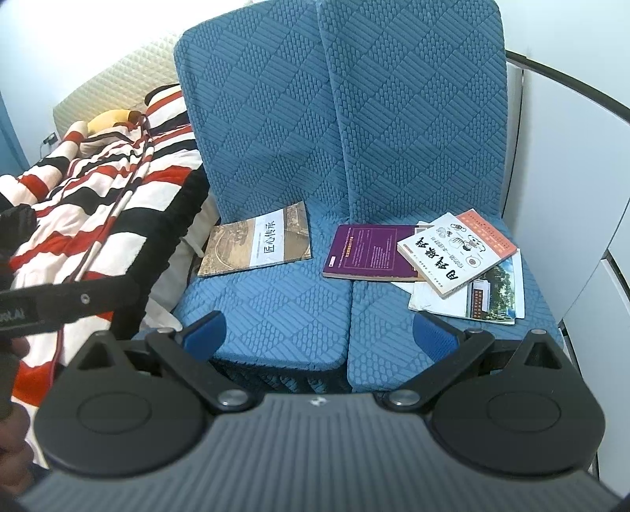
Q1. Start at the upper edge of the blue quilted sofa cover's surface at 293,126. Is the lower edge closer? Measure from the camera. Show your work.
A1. Normal (right, down, forward): (-0.23, 0.64, -0.73)
Result: no

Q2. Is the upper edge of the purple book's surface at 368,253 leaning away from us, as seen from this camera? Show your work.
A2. Normal (right, down, forward): (-0.22, -0.68, -0.70)
Result: yes

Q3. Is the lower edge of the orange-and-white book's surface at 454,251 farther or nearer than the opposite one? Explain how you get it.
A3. Normal (right, down, forward): (-0.16, -0.68, -0.72)
Result: nearer

